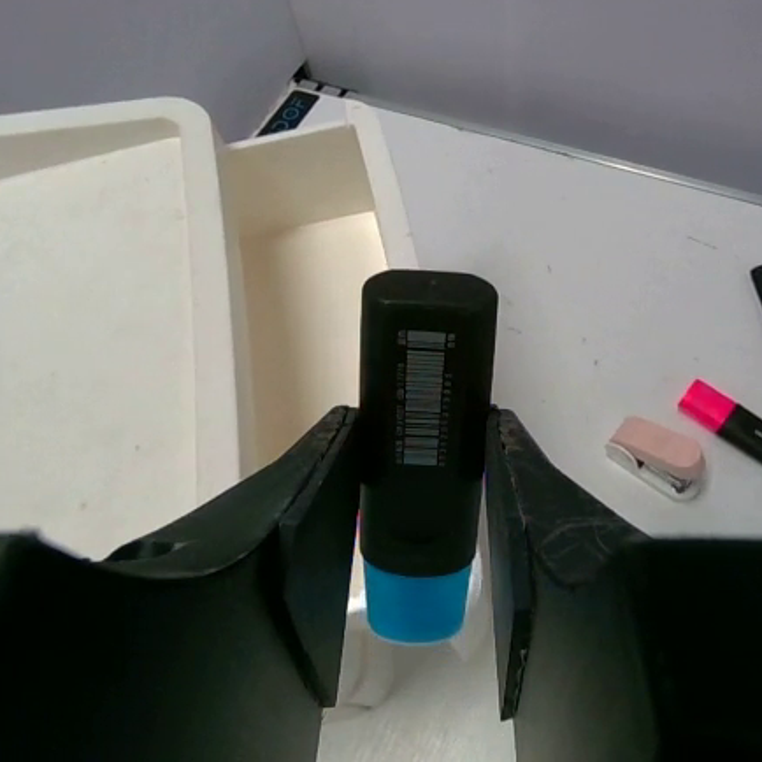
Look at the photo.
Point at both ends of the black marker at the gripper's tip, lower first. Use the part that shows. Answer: (405, 643) and (437, 272)
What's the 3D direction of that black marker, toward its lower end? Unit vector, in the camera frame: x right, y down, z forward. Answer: x=-0.06, y=0.92, z=0.38
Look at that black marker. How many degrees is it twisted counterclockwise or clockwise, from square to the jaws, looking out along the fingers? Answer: clockwise by 6 degrees
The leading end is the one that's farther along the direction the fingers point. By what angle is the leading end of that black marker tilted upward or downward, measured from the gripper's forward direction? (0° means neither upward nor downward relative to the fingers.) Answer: upward by 59 degrees
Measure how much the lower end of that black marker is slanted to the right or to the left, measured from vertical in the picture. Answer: to the left by 5 degrees
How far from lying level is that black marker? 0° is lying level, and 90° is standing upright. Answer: 47 degrees
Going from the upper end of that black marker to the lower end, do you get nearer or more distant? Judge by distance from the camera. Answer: more distant
